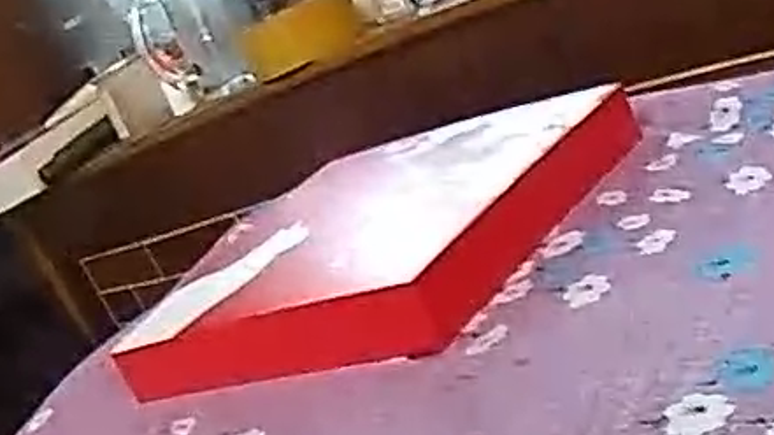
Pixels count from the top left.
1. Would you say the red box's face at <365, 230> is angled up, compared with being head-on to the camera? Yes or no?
yes
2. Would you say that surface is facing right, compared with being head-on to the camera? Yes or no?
no
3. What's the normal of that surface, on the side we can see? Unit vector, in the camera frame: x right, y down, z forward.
(-0.42, -0.86, -0.27)
